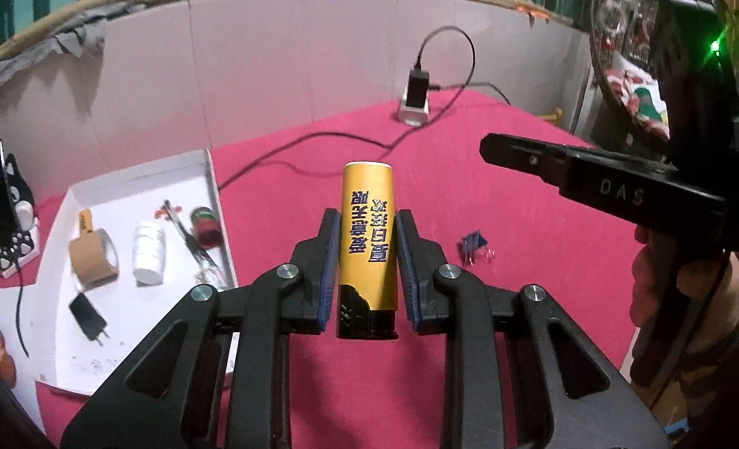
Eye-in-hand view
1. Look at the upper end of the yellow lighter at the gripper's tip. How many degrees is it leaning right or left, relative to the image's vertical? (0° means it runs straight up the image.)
Right by 1°.
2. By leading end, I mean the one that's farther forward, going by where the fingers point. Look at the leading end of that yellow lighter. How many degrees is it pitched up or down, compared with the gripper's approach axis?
Up by 44°.
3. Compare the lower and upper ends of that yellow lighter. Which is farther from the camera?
Upper.
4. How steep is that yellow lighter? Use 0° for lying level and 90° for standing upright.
27°.
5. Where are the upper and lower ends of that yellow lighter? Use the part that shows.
(368, 161) and (365, 340)
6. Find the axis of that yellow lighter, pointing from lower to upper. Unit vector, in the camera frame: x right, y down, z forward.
x=0.01, y=-0.96, z=0.27
